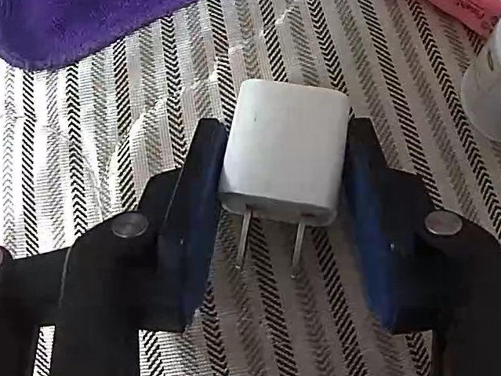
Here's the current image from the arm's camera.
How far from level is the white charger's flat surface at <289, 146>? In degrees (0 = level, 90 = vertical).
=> 4 degrees
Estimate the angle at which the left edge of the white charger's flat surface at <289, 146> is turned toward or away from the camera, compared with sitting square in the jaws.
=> 2 degrees toward
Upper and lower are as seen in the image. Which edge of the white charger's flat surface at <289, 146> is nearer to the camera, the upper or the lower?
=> Lower
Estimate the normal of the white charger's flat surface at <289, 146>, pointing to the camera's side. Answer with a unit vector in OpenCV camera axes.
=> (-0.01, -0.25, -0.97)
